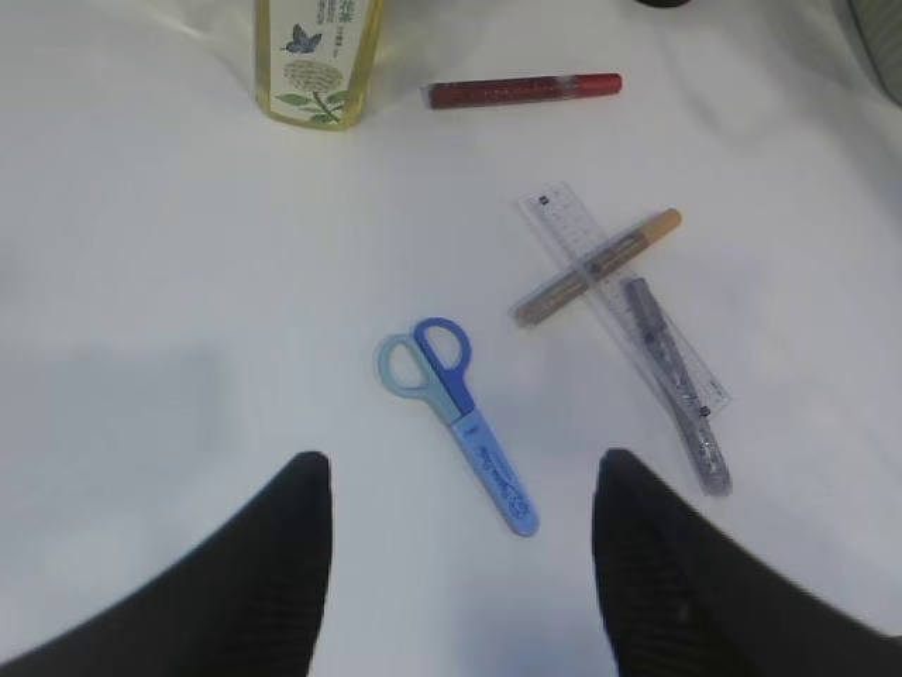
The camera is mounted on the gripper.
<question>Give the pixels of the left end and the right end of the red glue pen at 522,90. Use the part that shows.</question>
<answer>425,97 and 622,82</answer>
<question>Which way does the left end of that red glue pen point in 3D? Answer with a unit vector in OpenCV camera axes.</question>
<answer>x=-0.93, y=0.18, z=-0.31</answer>
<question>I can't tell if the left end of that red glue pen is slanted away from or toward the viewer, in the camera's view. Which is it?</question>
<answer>Toward.</answer>
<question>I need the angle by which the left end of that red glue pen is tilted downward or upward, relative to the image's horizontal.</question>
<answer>Down by 4°.</answer>
